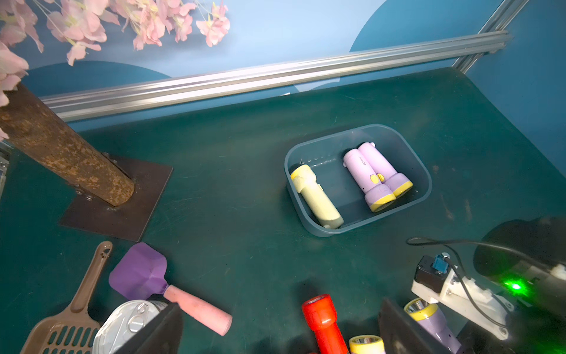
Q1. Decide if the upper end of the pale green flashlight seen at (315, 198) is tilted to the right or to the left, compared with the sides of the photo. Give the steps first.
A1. Ends: upper (297, 168); lower (335, 229)
Result: To the left.

